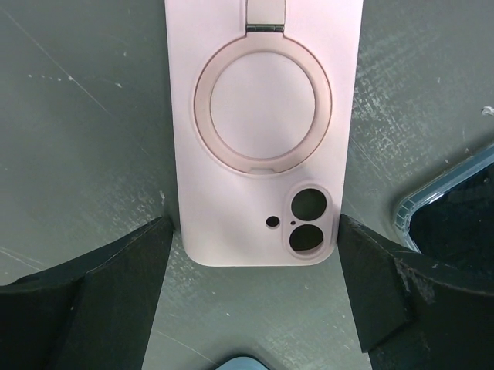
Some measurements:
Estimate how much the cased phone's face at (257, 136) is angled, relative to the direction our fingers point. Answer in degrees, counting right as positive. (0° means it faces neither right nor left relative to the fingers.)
3

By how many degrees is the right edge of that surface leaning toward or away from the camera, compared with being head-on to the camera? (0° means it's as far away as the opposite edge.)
away by 3°

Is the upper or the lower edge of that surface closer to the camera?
upper

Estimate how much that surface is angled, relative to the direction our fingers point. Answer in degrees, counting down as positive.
-31

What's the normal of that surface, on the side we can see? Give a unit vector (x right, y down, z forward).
[0.02, 0.32, -0.95]

